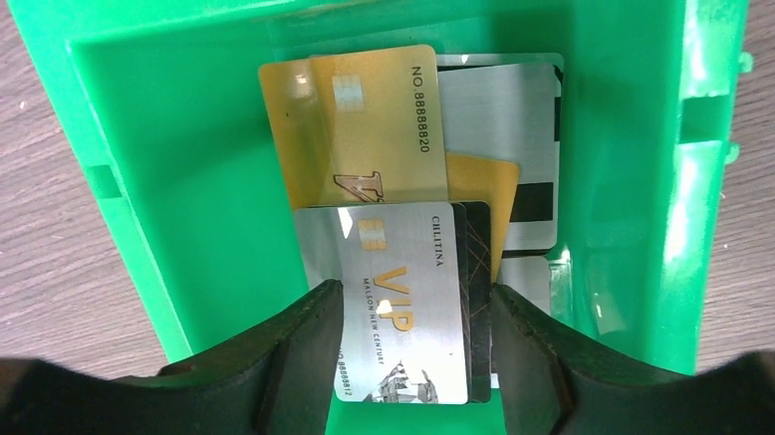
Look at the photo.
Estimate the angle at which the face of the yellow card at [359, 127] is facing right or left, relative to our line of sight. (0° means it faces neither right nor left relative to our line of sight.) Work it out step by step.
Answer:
Normal (right, down, forward): (-0.20, 0.34, -0.92)
Result: 15 degrees left.
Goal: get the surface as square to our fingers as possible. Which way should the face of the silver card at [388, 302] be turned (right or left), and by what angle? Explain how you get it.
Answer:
Normal (right, down, forward): (-0.22, 0.33, -0.92)
Fingers: (0.05, -0.73, 0.68)
Result: Turn it 10 degrees right.
